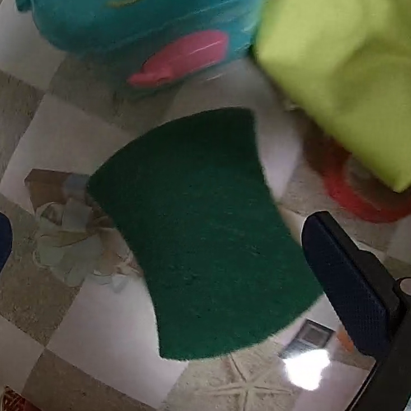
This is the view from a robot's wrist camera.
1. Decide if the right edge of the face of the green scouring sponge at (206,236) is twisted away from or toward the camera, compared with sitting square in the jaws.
Toward.
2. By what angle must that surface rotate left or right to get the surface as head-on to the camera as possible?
0 deg.
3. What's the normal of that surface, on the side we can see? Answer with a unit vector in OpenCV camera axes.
(0.00, 0.03, -1.00)
